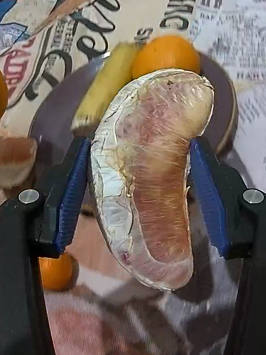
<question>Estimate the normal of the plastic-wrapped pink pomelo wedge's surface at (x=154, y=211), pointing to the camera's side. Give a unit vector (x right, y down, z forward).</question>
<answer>[0.35, -0.13, -0.93]</answer>
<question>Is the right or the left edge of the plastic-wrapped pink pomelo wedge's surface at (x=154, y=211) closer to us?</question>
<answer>The left edge.</answer>
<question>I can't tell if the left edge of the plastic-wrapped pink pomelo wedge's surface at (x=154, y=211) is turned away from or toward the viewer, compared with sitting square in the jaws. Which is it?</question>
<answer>Toward the viewer.</answer>
